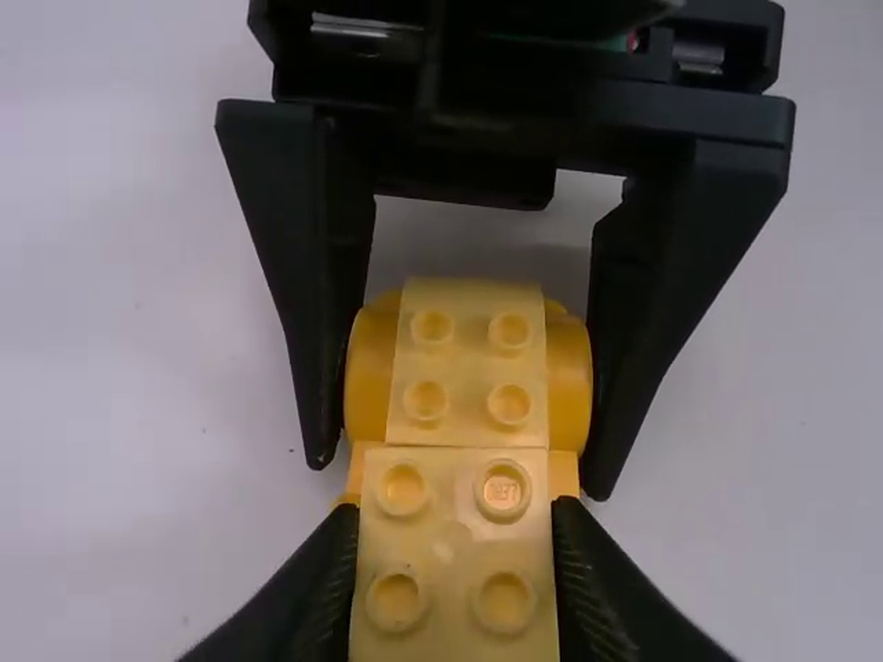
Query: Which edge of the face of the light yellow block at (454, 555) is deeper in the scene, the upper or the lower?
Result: the upper edge
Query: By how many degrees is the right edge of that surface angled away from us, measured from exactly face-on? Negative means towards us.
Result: 1
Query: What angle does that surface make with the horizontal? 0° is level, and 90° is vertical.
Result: 2 deg
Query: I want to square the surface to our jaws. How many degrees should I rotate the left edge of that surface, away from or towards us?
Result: turn it away from us by 1 deg
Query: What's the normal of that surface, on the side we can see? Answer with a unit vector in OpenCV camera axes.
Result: x=0.00, y=-0.54, z=-0.84
